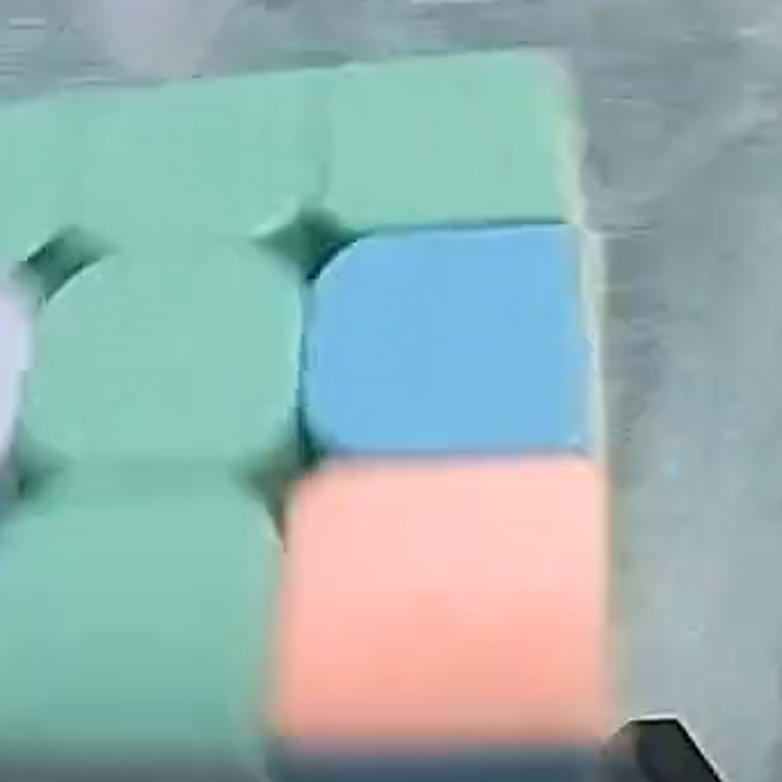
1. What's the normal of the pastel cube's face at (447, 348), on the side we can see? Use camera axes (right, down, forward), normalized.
[-0.14, -0.59, -0.80]
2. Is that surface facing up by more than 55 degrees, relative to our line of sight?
no
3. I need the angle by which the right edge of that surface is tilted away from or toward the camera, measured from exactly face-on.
8 degrees toward
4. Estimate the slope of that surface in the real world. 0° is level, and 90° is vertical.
6 degrees
